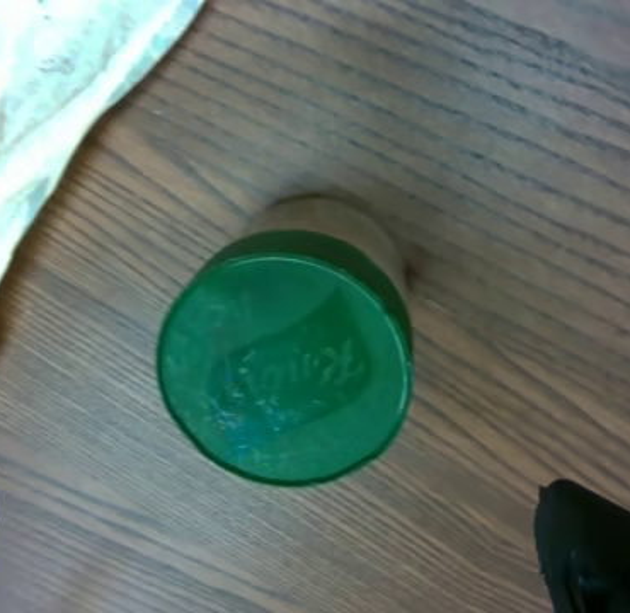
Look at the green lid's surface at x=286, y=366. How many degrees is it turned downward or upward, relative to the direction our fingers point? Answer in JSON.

{"direction": "up", "degrees": 6}

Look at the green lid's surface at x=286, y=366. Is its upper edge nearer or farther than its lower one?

nearer

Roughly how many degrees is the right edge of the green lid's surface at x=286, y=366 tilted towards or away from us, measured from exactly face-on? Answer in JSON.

{"direction": "towards", "degrees": 9}

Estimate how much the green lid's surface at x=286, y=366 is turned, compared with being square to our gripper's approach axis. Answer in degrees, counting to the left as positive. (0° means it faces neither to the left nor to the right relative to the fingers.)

9

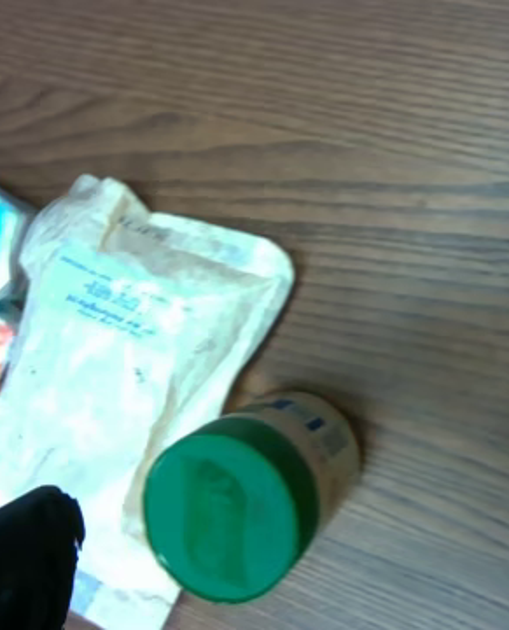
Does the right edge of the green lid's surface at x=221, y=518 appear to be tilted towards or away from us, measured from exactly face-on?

towards

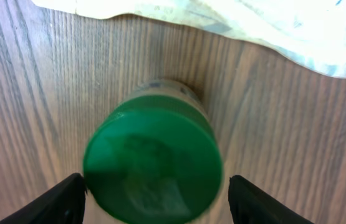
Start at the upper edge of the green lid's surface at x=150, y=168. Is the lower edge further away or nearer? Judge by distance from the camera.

further away

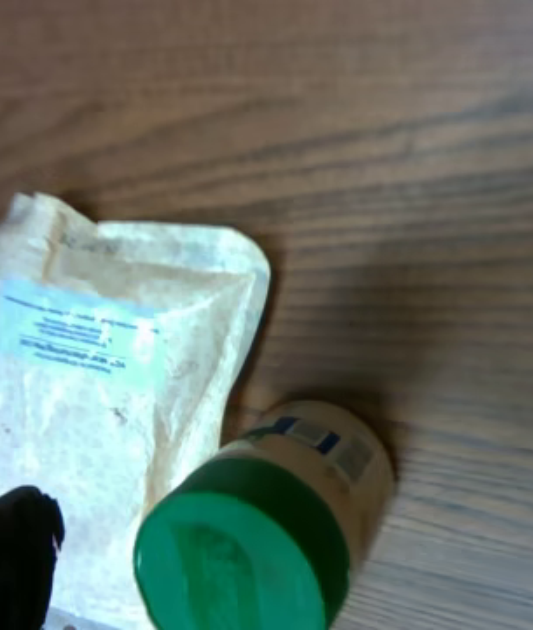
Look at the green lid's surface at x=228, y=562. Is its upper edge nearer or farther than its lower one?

nearer

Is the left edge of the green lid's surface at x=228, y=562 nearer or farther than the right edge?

farther

